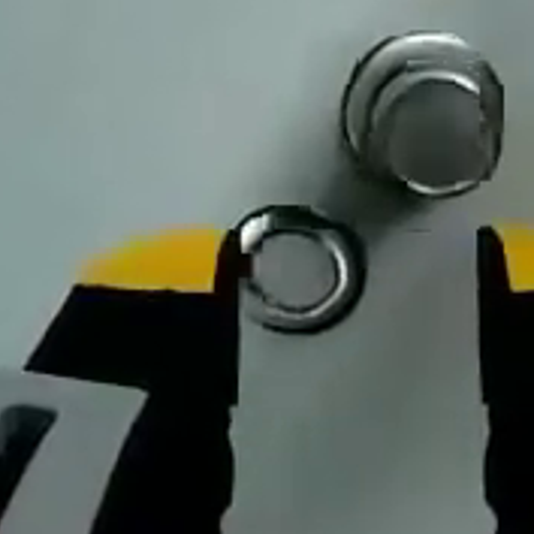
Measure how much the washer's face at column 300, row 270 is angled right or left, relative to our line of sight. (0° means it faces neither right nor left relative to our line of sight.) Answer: 7 deg left
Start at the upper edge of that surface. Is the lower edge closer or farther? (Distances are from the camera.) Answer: Farther
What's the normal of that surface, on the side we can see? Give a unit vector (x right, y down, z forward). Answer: (-0.17, 0.30, -0.94)
